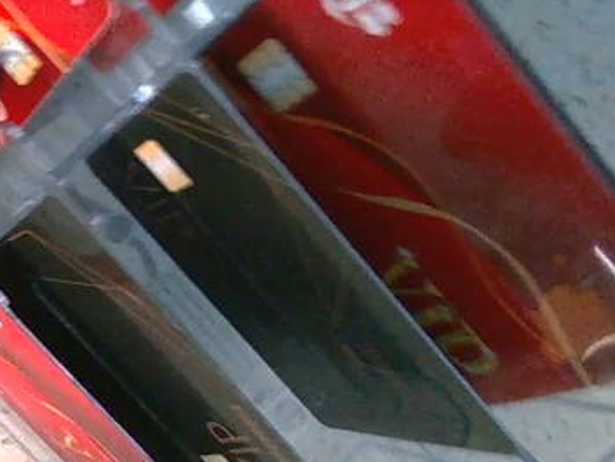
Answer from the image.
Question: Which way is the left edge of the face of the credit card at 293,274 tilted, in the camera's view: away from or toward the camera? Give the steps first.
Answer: Normal (right, down, forward): x=-0.53, y=0.66, z=-0.54
Result: away from the camera

